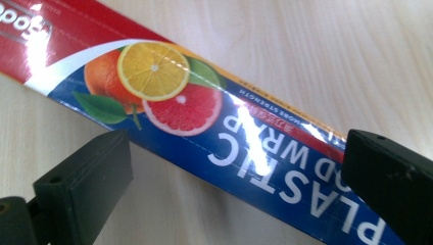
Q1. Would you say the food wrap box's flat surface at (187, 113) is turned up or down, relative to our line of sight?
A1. up

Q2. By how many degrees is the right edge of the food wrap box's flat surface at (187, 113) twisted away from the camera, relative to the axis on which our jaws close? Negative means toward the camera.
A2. 6

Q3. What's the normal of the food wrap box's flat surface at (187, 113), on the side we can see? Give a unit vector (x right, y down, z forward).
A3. x=0.11, y=-0.15, z=-0.98

